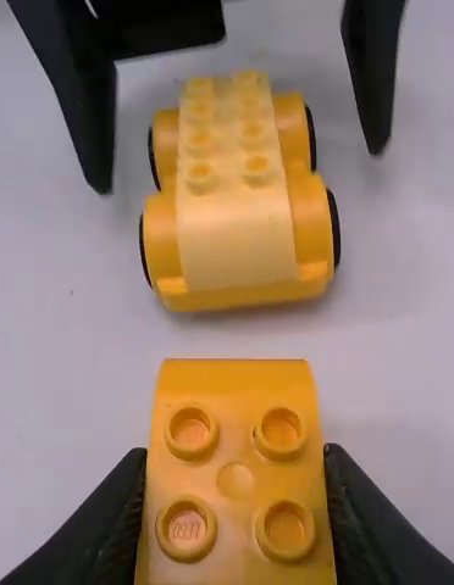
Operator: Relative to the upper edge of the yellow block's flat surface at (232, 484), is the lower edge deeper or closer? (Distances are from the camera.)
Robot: Closer
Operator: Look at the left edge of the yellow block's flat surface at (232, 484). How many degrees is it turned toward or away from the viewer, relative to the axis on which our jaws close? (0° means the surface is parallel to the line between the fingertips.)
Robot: Toward the viewer by 1°
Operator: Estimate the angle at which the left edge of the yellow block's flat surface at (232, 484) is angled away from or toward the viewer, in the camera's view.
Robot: 0°
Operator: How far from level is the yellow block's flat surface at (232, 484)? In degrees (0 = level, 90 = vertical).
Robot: 7°
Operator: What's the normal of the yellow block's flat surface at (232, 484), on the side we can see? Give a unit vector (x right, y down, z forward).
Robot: (-0.01, -0.60, -0.80)
